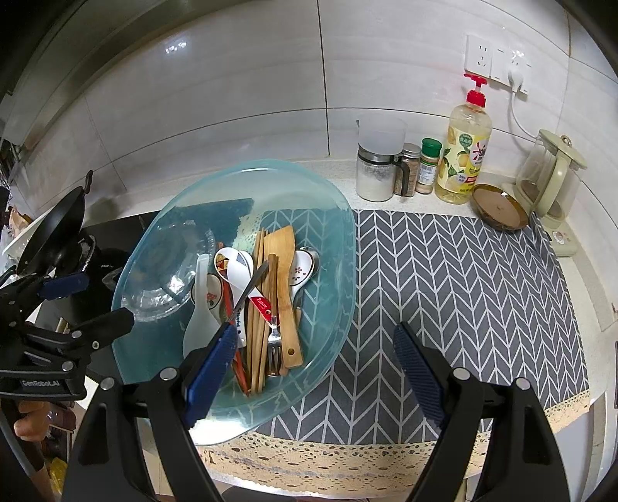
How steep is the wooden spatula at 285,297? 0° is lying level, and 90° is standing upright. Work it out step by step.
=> Ends: lower 292,367; upper 279,226
Axis, upper to lower (right, down, forward): [0.13, 0.78, -0.61]
Up: [-0.09, -0.65, -0.75]
Result: 4 degrees
